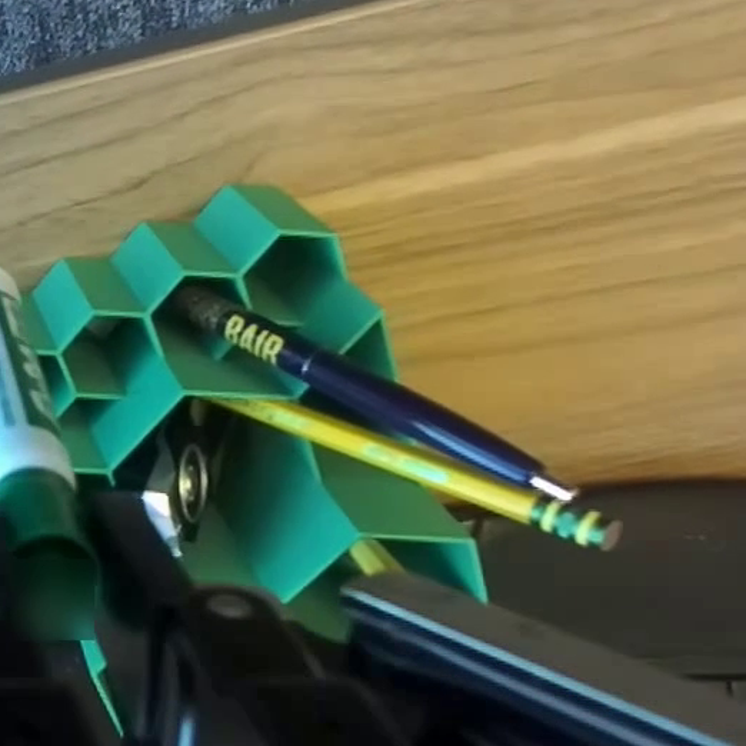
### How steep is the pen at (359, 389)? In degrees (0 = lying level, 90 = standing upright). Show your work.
Ends: right (572, 497); left (172, 294)
Axis, left to right (right, down, forward): (0.85, 0.48, -0.24)
Up: (0.39, 0.44, -0.81)
Result: 47°

